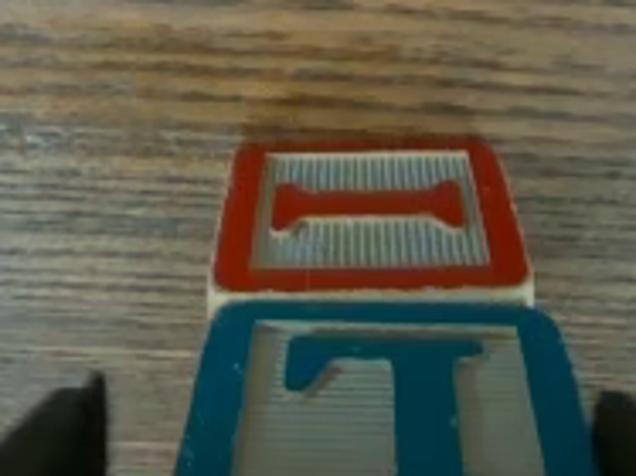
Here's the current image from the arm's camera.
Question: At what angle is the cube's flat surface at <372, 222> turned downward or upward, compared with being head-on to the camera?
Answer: 58 degrees upward.

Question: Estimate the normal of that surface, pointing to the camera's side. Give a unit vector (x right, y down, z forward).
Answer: x=-0.05, y=-0.84, z=-0.53

